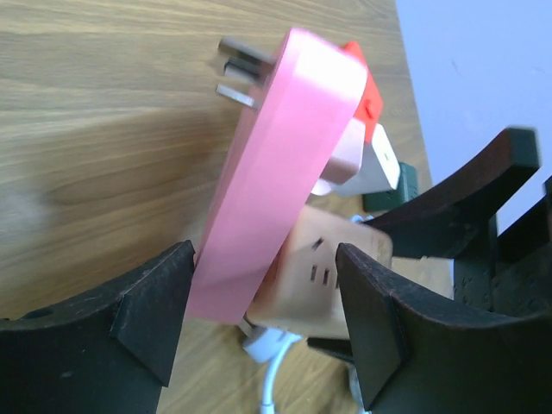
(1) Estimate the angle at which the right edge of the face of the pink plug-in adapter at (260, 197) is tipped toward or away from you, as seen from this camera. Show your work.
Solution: Normal (right, down, forward): [0.10, 0.50, -0.86]
Result: 4 degrees away from me
